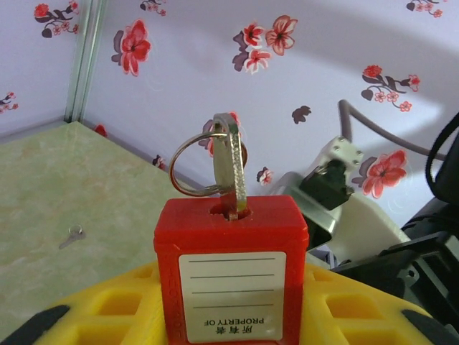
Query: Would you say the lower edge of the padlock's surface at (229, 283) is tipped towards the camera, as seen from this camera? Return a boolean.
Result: false
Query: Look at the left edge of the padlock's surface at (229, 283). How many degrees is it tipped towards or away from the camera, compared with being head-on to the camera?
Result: towards by 1°
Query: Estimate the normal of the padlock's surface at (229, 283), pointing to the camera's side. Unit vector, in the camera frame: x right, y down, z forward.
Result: (0.02, 0.28, -0.96)
